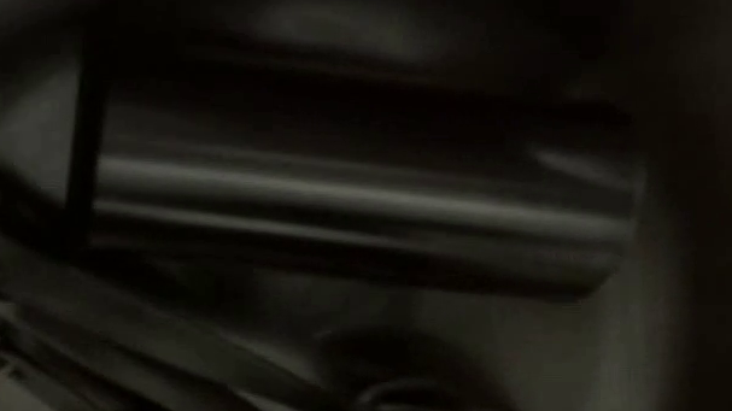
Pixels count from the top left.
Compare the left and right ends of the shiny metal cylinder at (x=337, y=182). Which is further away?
right
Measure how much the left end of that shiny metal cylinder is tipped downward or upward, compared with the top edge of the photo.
up by 6°
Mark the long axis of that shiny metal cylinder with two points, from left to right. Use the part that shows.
(x=77, y=152) and (x=636, y=216)
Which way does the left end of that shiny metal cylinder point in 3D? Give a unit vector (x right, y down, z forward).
x=-0.95, y=-0.13, z=-0.28
